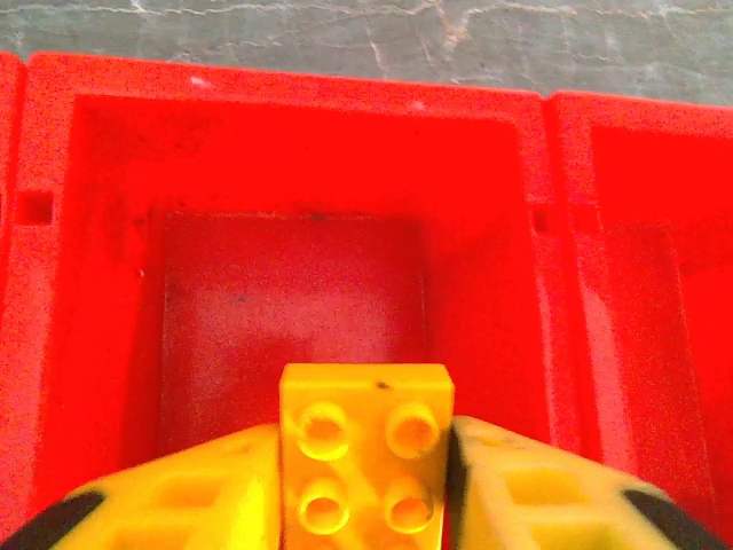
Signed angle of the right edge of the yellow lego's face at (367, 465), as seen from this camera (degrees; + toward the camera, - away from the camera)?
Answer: -3
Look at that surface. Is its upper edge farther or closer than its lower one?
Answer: Closer
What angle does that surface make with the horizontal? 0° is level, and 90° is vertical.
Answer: 22 degrees
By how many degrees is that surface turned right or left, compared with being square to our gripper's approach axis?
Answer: 3 degrees right
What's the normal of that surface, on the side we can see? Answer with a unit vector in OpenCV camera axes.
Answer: [0.04, 0.15, -0.99]
